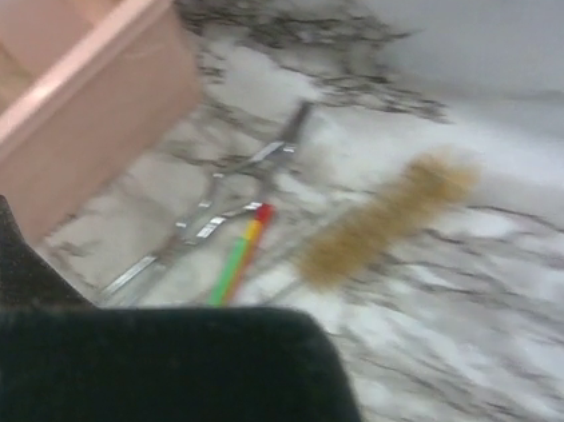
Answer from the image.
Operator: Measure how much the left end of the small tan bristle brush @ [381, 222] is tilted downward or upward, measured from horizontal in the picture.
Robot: 35 degrees down
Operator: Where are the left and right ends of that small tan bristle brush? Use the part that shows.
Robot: [302, 277] and [468, 160]
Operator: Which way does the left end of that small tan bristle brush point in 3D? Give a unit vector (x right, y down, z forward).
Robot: [-0.77, 0.63, -0.06]
